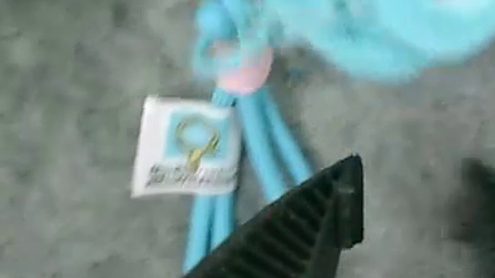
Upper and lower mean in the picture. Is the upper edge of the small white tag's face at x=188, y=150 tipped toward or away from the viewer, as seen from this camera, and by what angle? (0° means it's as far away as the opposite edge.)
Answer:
7 deg toward
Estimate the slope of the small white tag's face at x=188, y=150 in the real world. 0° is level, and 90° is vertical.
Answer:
1 deg
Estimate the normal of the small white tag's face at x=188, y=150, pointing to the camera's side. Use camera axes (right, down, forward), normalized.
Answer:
(-0.06, 0.11, -0.99)
